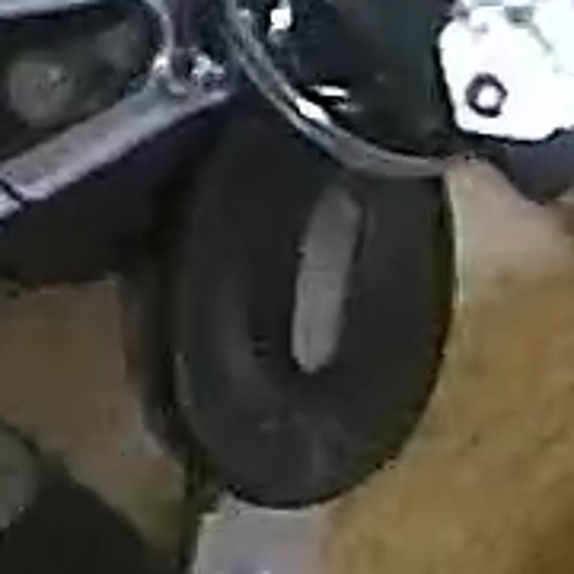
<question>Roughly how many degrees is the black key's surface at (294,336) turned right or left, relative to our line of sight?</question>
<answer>right by 30 degrees</answer>
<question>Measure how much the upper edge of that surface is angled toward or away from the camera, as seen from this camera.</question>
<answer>away from the camera by 2 degrees</answer>
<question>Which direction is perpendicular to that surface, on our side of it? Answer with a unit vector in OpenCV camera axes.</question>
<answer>(0.49, -0.05, -0.87)</answer>
